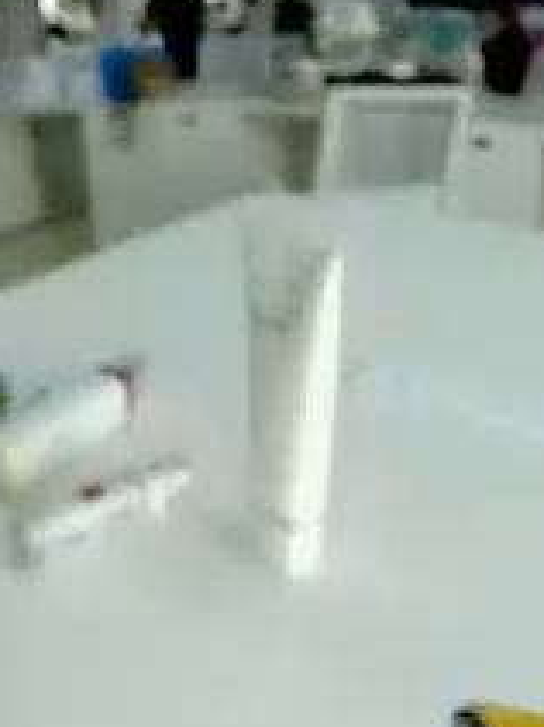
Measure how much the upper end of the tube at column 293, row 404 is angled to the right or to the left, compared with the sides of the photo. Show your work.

Ends: upper column 291, row 231; lower column 285, row 577
Result: Right by 1 degree.

